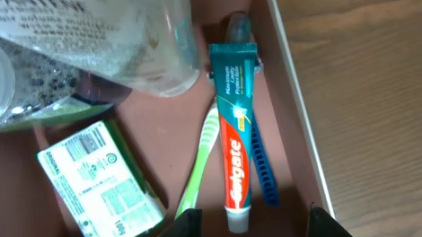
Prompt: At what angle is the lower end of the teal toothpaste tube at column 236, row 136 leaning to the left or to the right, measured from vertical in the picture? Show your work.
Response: Ends: lower column 238, row 233; upper column 234, row 43
Result: To the right by 1°

